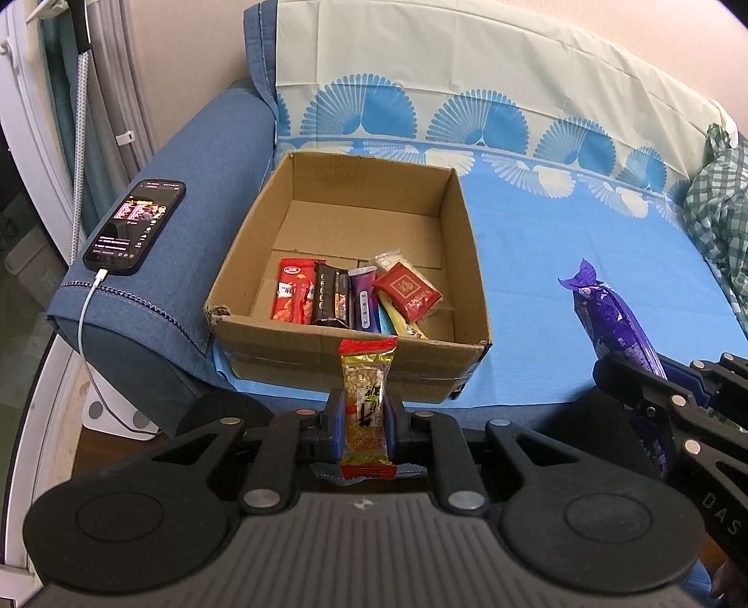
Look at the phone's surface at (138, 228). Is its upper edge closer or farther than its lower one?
Farther.
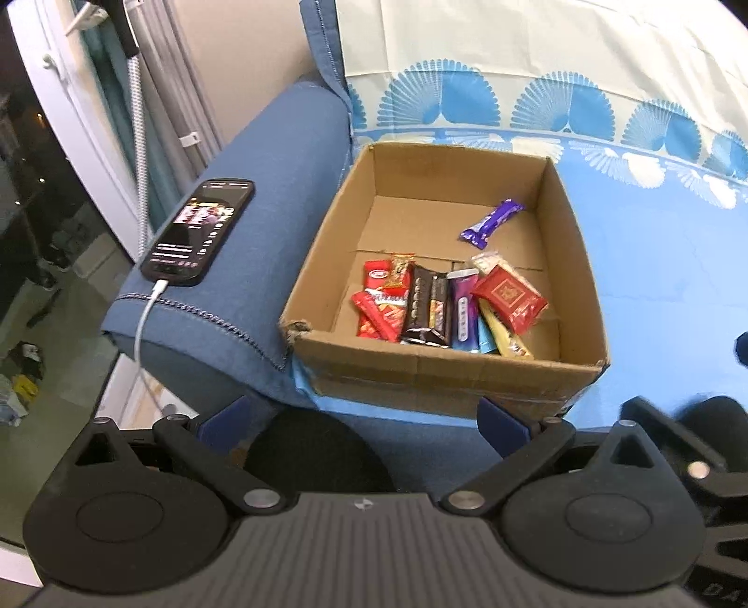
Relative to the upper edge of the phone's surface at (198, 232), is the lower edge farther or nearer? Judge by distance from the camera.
Nearer.
